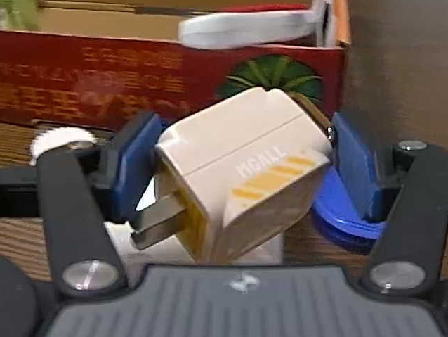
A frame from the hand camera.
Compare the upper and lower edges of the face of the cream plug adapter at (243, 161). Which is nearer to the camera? the lower edge
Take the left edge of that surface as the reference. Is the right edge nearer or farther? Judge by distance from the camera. farther
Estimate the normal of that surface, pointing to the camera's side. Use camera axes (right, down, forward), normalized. x=0.15, y=-0.54, z=-0.83
